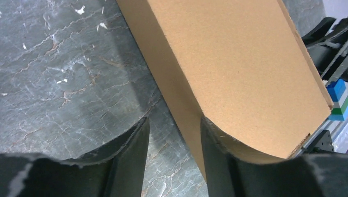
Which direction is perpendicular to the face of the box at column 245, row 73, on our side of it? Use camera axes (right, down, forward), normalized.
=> x=0.40, y=-0.18, z=-0.90
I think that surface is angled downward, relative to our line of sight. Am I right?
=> No.
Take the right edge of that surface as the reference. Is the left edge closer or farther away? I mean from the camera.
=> Closer.
